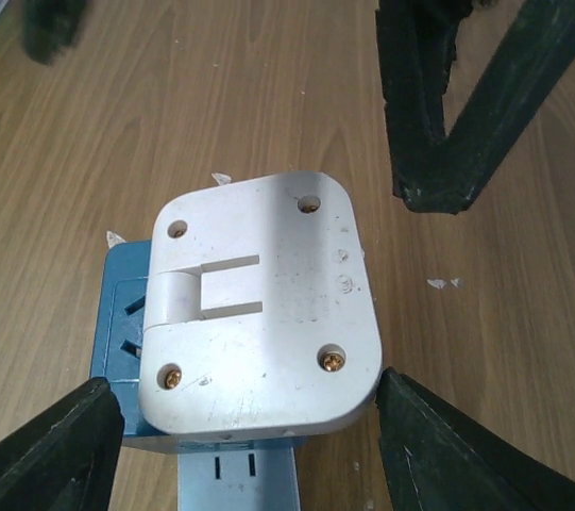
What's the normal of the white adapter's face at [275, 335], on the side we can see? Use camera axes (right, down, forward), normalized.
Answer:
(-0.13, -0.48, -0.87)
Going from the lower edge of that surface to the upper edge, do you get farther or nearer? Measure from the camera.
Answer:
Farther
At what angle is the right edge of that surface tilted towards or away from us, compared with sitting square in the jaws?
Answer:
Towards by 12°
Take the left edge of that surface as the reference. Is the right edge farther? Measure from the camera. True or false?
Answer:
False
